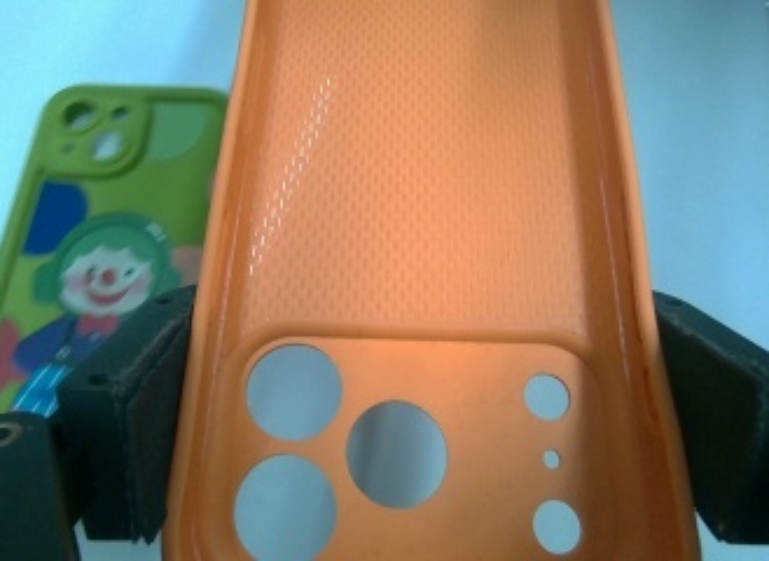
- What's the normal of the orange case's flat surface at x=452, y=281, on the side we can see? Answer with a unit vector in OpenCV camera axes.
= (0.03, -0.37, -0.93)
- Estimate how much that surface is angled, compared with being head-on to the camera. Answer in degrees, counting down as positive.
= -22
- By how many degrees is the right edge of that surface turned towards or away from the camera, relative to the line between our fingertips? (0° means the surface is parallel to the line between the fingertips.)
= 1 degree towards the camera
